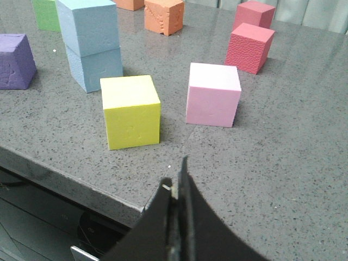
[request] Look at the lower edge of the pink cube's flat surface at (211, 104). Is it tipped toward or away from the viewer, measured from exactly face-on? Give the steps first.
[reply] Normal (right, down, forward): (-0.07, 0.68, -0.73)
Result: away from the viewer
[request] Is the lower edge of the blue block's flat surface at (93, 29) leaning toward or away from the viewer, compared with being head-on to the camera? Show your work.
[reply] Normal (right, down, forward): (0.59, 0.59, -0.56)
Result: away from the viewer
